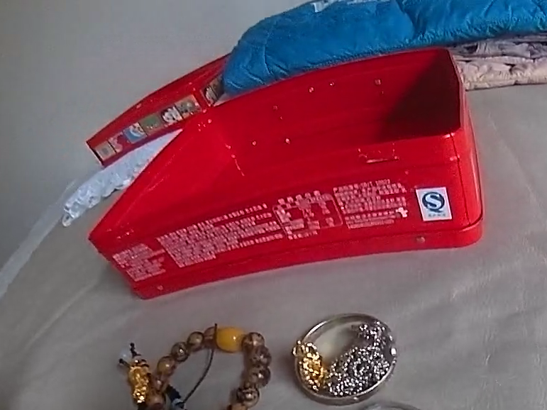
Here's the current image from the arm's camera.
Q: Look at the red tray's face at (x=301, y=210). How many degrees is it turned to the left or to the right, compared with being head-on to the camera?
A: 15° to the left.
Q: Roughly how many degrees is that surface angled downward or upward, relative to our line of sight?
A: 34° downward.
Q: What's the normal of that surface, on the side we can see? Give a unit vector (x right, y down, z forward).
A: [-0.26, 0.54, -0.80]
